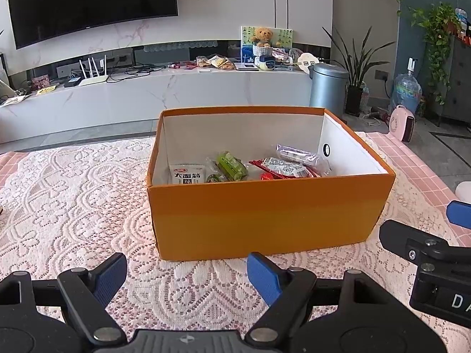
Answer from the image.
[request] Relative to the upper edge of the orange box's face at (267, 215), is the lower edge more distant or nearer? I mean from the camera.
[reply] More distant.
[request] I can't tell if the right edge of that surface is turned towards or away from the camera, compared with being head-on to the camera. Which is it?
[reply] Away from the camera.
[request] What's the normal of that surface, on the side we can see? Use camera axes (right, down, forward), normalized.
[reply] [0.16, 0.57, -0.80]
